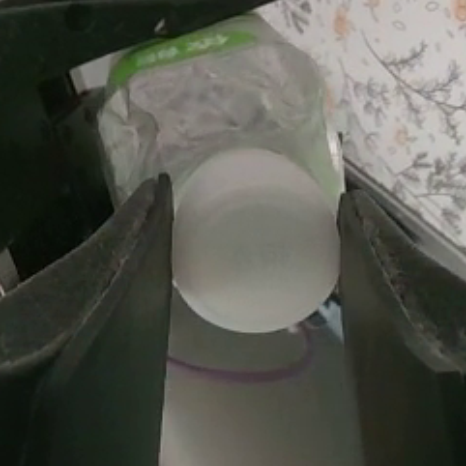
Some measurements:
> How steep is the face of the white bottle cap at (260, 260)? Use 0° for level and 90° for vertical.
67°
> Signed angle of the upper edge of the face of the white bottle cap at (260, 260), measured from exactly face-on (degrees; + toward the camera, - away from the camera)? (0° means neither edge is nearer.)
24
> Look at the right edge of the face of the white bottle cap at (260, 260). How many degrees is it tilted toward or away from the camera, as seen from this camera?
away from the camera by 7°
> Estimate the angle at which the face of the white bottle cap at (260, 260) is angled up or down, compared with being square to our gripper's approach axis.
up by 37°
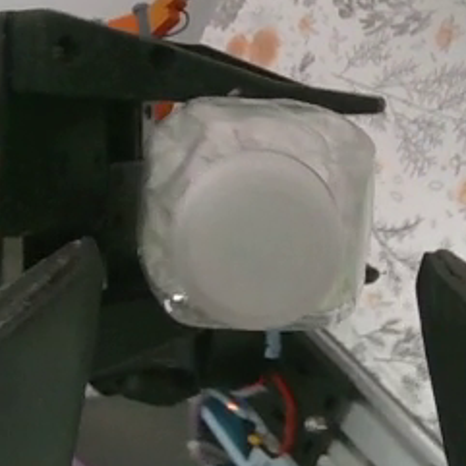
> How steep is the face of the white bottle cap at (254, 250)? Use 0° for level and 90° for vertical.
53°
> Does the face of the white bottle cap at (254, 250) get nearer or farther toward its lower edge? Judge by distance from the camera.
farther
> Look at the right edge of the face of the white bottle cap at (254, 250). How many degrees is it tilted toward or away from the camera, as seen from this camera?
toward the camera by 2°
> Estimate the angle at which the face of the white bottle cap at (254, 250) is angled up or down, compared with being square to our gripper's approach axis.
up by 44°
